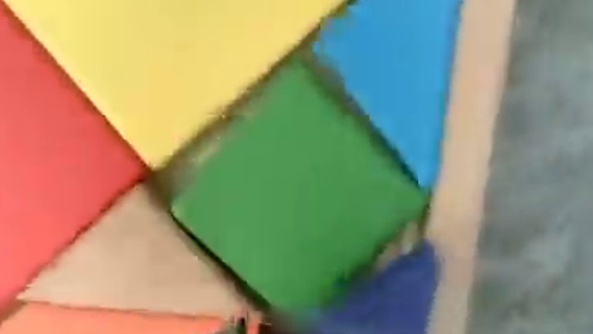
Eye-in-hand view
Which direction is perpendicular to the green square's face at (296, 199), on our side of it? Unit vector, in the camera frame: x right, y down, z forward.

(-0.04, 0.14, -0.99)

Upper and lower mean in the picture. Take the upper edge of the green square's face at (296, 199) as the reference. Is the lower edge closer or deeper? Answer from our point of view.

Deeper

